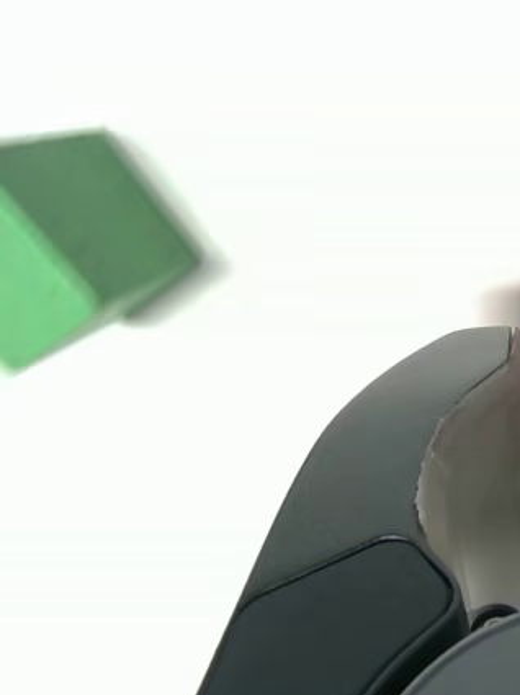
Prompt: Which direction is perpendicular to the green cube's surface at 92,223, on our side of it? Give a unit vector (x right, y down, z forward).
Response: (0.68, -0.38, -0.63)

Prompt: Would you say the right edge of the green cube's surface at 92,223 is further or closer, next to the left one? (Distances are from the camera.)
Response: further

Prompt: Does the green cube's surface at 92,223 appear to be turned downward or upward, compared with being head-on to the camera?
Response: up

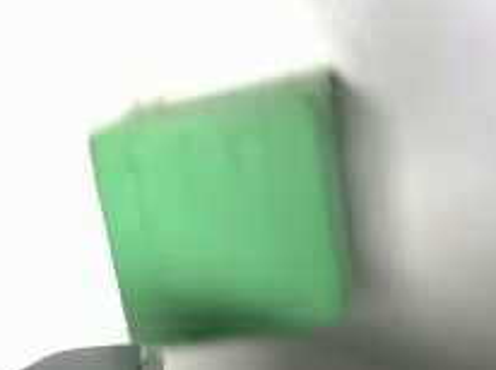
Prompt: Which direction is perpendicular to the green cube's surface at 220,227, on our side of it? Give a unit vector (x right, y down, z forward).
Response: (-0.14, 0.14, -0.98)

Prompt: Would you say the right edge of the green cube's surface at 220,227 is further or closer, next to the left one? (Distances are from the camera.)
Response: closer

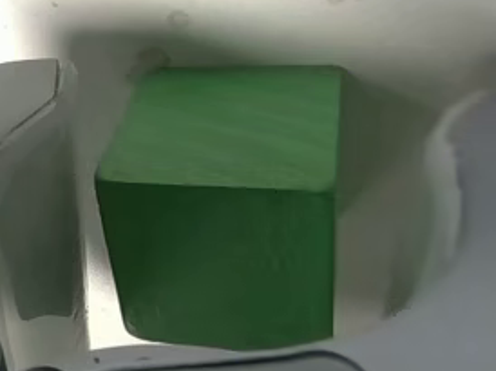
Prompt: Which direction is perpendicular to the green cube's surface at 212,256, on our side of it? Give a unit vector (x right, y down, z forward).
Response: (-0.13, 0.57, -0.81)

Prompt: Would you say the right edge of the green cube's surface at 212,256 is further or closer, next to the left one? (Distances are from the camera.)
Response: closer

